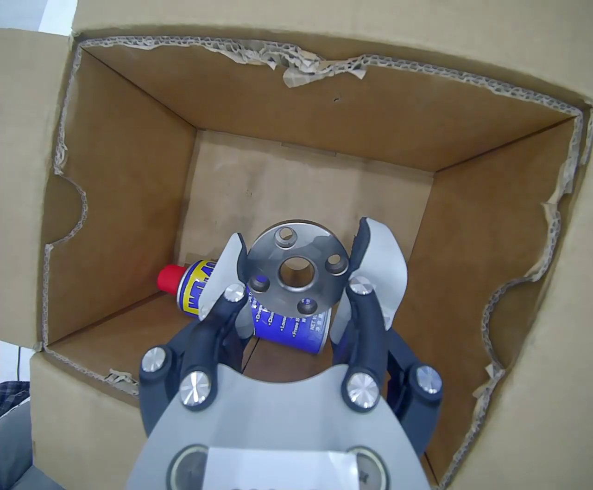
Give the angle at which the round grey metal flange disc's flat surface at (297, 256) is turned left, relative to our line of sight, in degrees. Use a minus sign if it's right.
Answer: 4
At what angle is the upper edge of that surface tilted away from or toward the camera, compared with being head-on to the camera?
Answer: toward by 17°
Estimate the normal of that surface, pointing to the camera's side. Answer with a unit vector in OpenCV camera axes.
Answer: x=-0.07, y=0.24, z=-0.97
